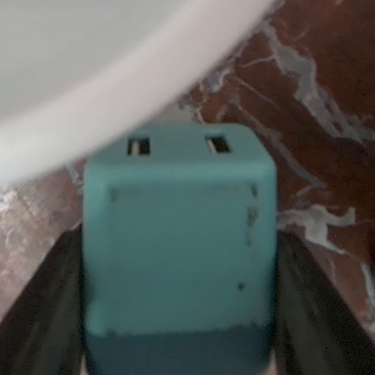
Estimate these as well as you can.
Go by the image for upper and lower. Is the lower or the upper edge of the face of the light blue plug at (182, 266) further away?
the lower edge
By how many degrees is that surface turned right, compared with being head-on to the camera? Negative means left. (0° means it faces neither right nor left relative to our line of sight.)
9
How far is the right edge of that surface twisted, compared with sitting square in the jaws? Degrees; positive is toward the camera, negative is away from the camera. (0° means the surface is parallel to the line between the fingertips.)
-7
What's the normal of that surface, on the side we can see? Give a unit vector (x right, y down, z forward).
(0.14, 0.36, -0.92)
